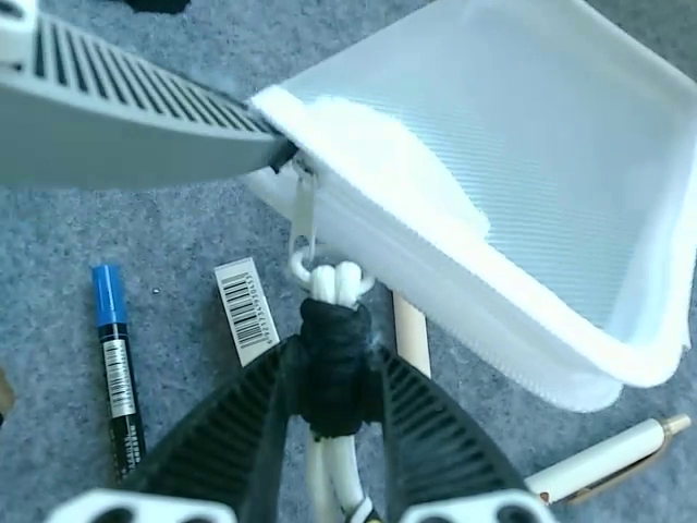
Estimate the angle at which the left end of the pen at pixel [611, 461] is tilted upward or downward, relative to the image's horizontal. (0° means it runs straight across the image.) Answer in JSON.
{"direction": "down", "degrees": 28}
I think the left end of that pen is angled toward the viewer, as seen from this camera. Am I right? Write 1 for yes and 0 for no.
1
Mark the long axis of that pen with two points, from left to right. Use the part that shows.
[536, 501] and [690, 418]
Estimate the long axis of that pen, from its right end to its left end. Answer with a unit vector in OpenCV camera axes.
[-0.92, 0.35, -0.16]
